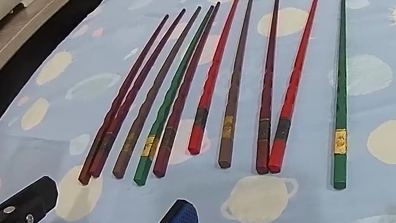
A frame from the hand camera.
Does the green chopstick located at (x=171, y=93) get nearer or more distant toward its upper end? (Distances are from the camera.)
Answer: More distant.
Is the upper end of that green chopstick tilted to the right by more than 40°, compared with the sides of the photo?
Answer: No.
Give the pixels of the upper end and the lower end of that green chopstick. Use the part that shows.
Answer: (x=213, y=6) and (x=137, y=184)
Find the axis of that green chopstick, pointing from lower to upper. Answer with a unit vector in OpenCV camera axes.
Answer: [0.23, -0.71, 0.67]
